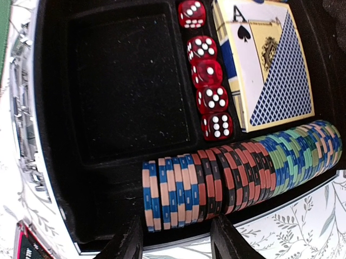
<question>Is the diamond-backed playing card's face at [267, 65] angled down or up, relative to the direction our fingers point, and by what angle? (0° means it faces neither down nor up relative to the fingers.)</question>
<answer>22 deg up</answer>
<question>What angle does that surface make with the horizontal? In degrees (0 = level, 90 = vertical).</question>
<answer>3 deg</answer>
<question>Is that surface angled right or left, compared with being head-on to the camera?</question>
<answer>Right</answer>
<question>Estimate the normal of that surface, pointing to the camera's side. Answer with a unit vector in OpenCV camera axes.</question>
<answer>x=0.11, y=0.06, z=-0.99</answer>
